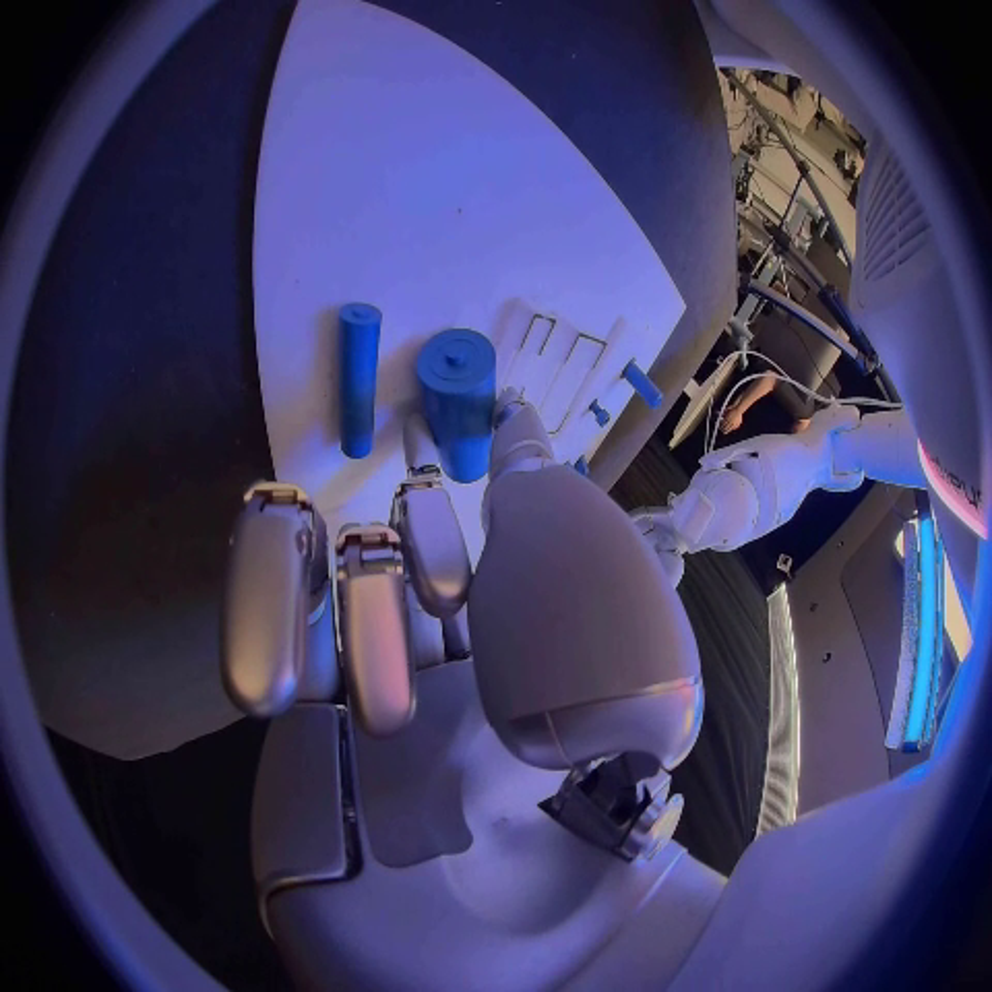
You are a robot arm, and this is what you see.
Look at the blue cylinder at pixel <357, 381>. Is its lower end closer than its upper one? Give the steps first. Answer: Ends: lower <357, 457>; upper <361, 303>
Axis, upper to lower (right, down, forward): (-0.33, 0.63, 0.70)
Result: No
